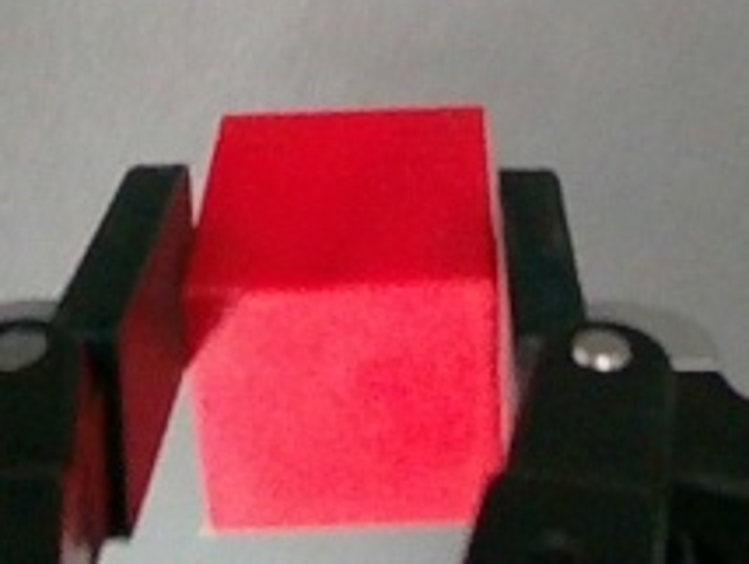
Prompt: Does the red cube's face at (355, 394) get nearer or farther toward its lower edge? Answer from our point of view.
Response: Farther.

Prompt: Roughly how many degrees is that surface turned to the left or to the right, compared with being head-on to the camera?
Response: 3° left.

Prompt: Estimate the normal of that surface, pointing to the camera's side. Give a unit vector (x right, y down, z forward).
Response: [-0.03, 0.62, -0.78]

